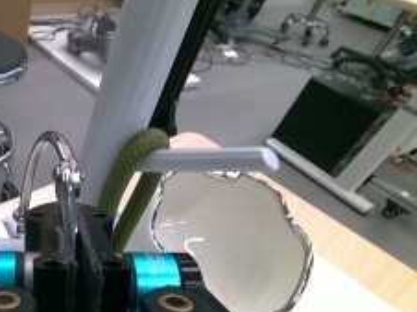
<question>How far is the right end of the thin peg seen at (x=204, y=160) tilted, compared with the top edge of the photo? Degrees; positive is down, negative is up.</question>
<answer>-1</answer>
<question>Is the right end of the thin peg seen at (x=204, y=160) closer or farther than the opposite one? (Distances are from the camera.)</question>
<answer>Closer.</answer>
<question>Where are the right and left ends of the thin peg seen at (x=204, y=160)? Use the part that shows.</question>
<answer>(x=280, y=159) and (x=137, y=161)</answer>
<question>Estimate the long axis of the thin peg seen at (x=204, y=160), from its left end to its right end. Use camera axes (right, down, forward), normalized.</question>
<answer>x=0.86, y=0.01, z=-0.51</answer>
